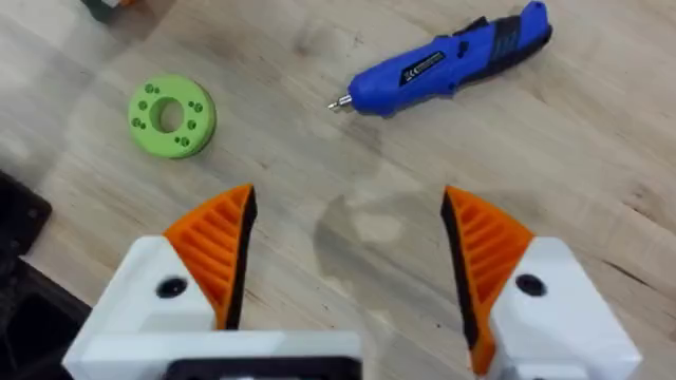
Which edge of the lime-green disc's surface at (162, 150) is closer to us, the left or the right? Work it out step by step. Normal (right, down, forward): (-0.08, 0.01, -1.00)
Result: Right
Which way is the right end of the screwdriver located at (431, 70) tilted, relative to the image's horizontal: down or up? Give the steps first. Ends: right (551, 25); left (329, 109)
Result: Up
